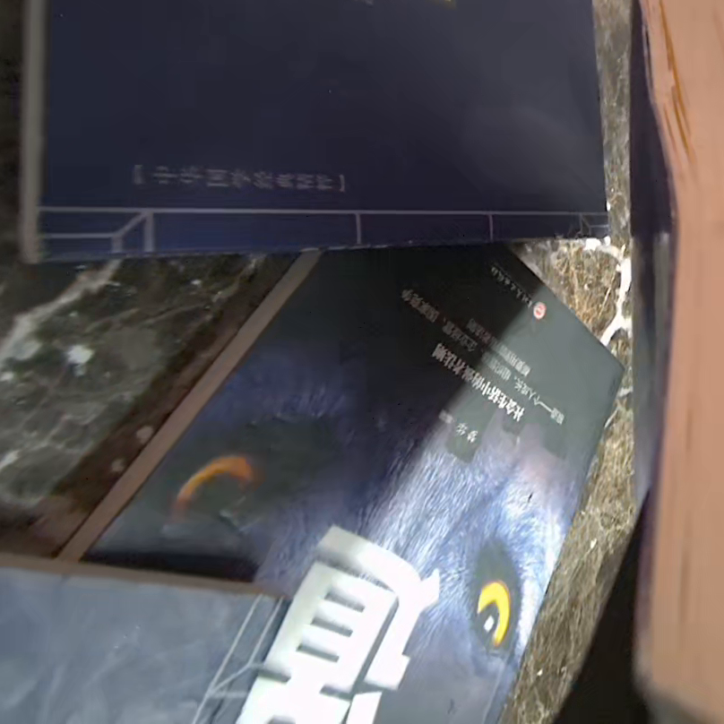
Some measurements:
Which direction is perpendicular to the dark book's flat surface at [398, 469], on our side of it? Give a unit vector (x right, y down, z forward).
[0.48, 0.05, -0.87]
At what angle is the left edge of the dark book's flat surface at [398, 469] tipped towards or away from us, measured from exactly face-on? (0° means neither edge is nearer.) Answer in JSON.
{"direction": "towards", "degrees": 33}
